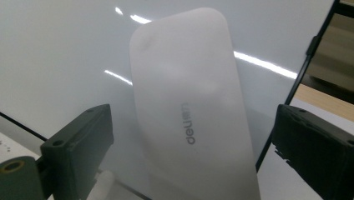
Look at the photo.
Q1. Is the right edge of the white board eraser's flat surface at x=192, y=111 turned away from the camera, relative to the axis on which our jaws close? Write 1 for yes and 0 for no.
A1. 0

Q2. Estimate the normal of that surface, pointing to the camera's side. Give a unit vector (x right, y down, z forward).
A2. [-0.19, -0.04, -0.98]

